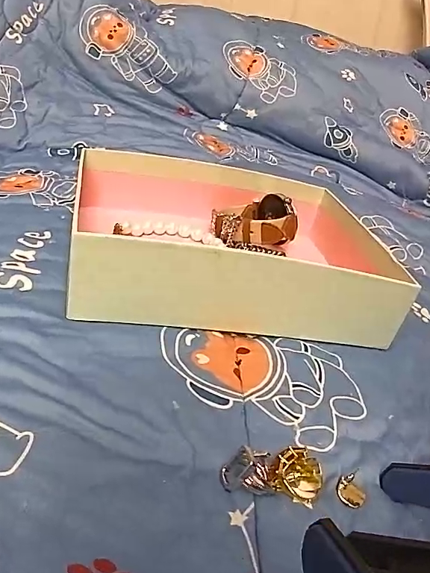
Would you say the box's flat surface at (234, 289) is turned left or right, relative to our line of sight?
Right.
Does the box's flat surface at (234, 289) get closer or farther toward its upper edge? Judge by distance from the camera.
Closer.
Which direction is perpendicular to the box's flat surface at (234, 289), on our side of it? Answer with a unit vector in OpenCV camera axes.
x=0.20, y=0.54, z=-0.82
